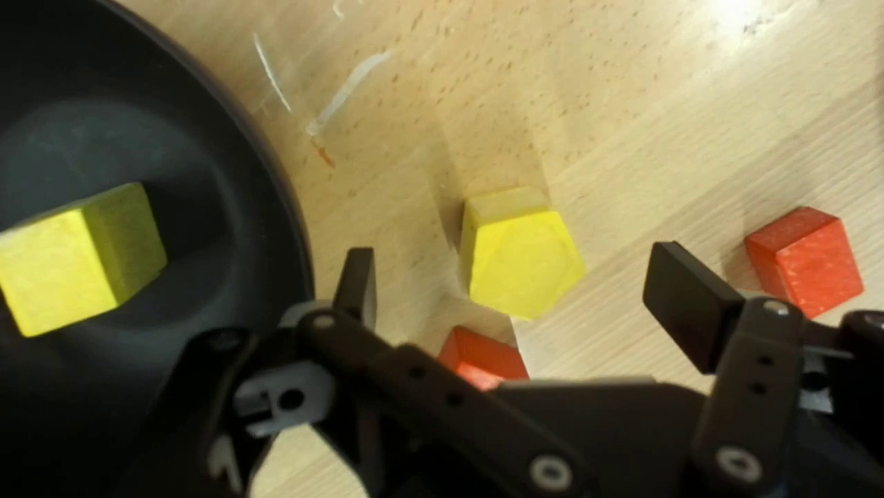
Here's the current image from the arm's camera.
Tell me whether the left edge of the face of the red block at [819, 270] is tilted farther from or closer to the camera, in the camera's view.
Closer to the camera
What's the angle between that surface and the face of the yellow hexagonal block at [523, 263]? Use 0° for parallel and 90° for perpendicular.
4 degrees
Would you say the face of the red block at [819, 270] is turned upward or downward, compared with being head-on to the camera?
Downward
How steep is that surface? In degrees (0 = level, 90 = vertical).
3 degrees
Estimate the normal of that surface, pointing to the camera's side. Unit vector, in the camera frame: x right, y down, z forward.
x=0.07, y=0.30, z=-0.95
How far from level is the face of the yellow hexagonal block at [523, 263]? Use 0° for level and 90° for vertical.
5 degrees
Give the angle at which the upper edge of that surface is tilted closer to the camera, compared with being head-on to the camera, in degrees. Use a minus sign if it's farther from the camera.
24
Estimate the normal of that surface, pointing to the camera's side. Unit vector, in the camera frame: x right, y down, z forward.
x=0.05, y=0.37, z=-0.93
